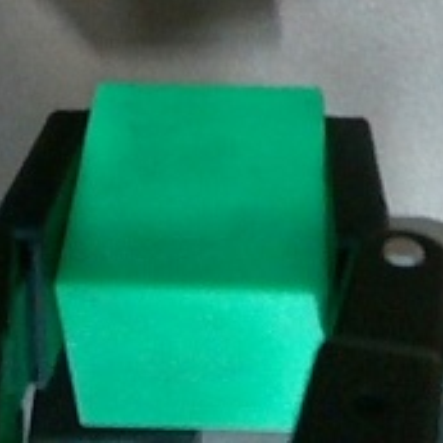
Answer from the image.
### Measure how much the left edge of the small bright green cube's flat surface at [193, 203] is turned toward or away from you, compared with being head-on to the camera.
2° away

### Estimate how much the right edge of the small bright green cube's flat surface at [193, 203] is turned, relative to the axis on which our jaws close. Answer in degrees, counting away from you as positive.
3

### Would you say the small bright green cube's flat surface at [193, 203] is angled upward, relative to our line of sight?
Yes

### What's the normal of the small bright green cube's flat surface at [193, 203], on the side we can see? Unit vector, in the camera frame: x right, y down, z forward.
x=0.00, y=-0.57, z=-0.82

